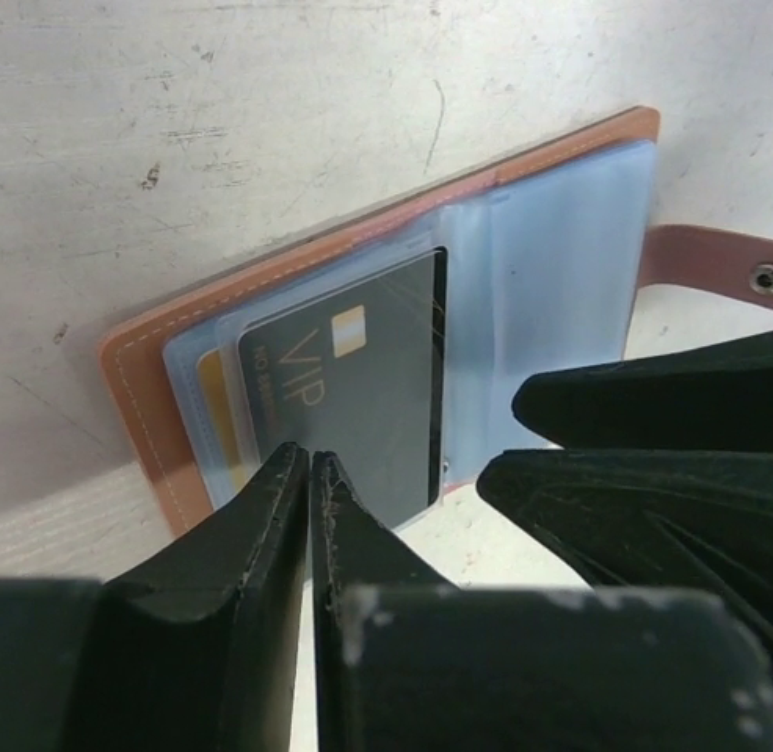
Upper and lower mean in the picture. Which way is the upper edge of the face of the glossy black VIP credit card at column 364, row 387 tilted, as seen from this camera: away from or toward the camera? Toward.
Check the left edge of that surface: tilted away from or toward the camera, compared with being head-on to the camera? Toward.
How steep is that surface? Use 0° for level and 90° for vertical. 4°.
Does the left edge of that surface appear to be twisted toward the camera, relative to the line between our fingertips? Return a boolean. True
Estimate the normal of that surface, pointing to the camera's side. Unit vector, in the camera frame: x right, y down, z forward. [0.62, 0.44, -0.65]
